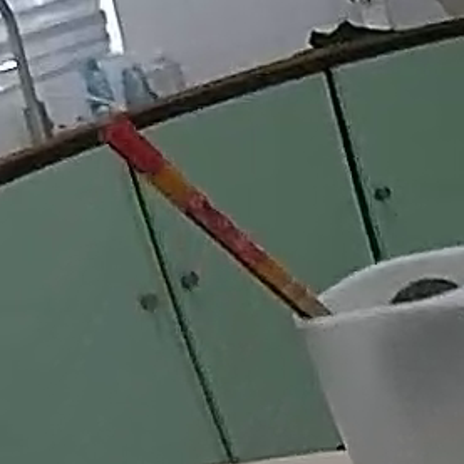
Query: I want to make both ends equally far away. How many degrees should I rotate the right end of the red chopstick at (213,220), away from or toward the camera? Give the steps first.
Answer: Ends: right (321,320); left (105,122)
Axis, left to right (right, down, forward): [0.72, 0.66, 0.22]
Result: Turn it toward the camera by 12°.
